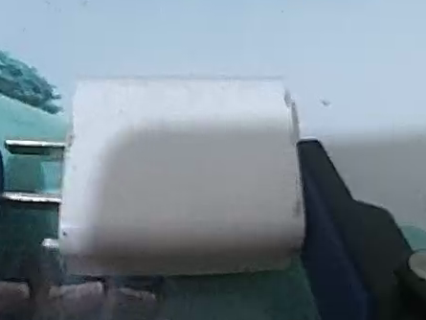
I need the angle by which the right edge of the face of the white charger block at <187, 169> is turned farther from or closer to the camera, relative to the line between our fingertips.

Closer by 2 degrees.

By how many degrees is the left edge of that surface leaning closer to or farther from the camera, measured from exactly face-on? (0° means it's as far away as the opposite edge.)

Closer by 2 degrees.

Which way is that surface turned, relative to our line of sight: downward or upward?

Up.

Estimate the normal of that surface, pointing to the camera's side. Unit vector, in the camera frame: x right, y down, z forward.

x=0.07, y=-0.41, z=-0.91

